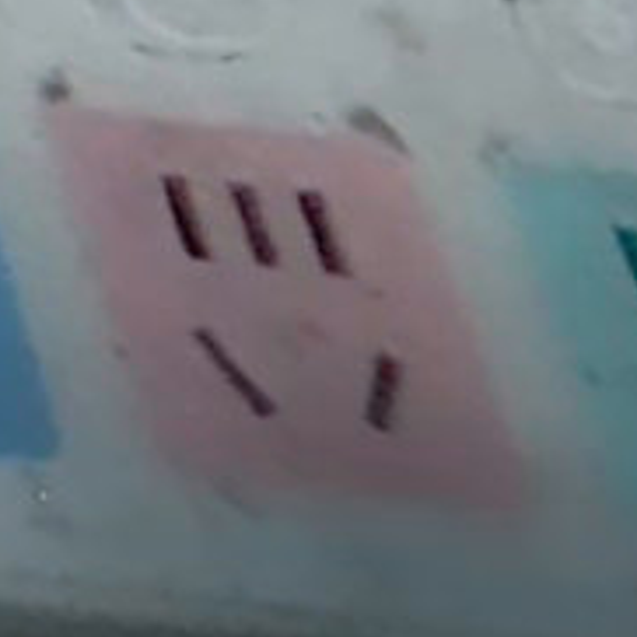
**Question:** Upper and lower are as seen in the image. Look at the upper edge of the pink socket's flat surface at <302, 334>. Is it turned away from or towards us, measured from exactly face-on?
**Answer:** away

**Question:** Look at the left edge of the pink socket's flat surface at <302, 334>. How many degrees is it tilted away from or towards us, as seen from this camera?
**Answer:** towards by 42 deg

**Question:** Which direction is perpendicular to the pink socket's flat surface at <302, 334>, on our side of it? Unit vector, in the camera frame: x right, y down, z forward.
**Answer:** (0.63, -0.31, -0.71)

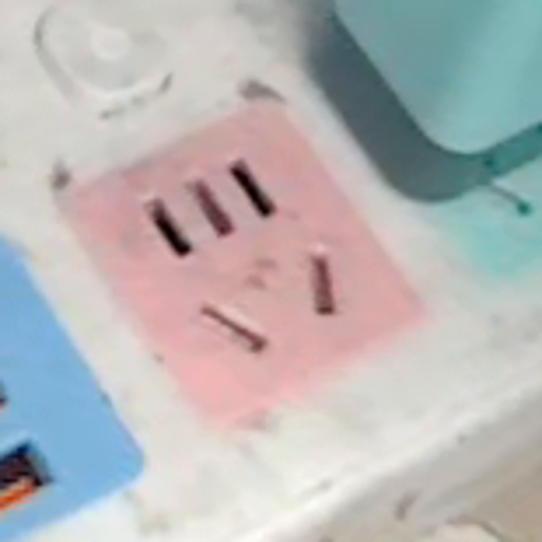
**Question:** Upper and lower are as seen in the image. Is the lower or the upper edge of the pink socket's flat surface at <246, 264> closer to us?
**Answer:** lower

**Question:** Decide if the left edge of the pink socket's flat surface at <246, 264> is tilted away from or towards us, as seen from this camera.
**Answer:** towards

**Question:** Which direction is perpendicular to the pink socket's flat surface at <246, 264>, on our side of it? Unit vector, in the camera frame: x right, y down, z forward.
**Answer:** (0.24, -0.54, -0.81)

